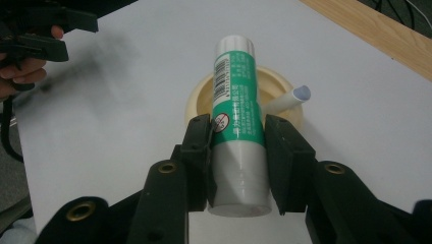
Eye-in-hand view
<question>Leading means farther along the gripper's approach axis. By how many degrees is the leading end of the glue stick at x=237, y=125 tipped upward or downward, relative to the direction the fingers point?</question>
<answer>44° upward.</answer>
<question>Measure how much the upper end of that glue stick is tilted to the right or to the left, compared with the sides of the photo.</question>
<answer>3° to the left.</answer>
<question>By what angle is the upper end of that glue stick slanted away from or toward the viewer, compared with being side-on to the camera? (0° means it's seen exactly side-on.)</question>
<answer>32° away from the viewer.</answer>
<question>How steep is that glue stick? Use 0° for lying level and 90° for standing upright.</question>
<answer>1°.</answer>
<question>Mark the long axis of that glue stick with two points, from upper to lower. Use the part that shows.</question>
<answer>x=232, y=35 and x=242, y=216</answer>
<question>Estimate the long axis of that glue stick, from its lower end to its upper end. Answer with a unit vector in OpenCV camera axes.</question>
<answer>(-0.01, -0.88, 0.47)</answer>
